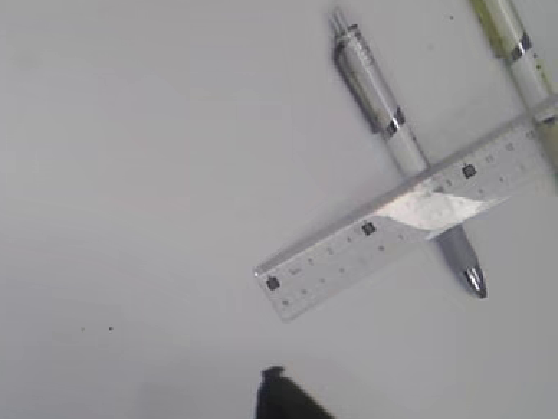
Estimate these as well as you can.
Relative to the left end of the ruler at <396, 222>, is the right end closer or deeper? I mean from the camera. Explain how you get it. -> Ends: right <545, 136>; left <266, 296>
Axis, left to right (right, down, forward): (0.85, -0.52, 0.13)
Result: deeper
